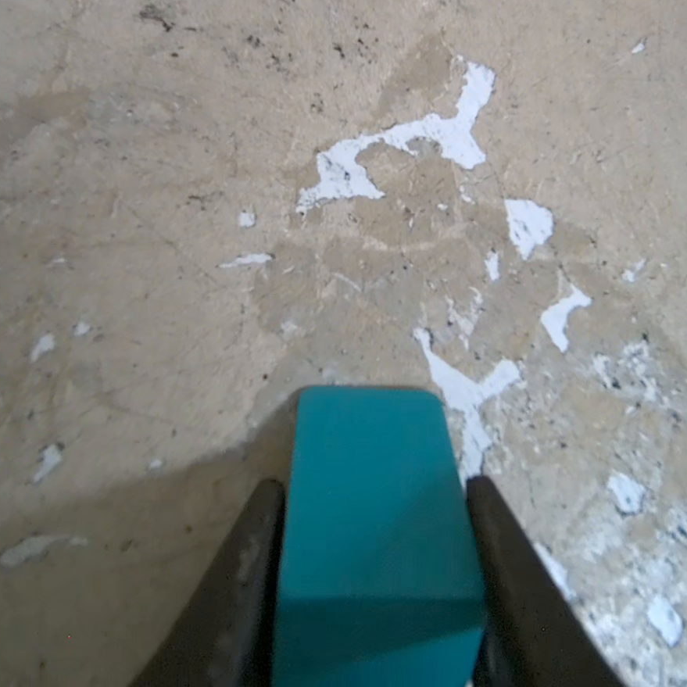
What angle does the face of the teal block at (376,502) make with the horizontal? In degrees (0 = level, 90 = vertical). 43 degrees
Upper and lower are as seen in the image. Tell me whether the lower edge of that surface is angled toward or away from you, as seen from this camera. toward me
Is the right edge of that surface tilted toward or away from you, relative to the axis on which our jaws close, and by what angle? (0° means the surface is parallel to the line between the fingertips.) away from me by 3 degrees
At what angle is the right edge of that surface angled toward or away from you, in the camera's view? away from me by 5 degrees
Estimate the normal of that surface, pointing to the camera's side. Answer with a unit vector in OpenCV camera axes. x=0.03, y=-0.81, z=-0.59
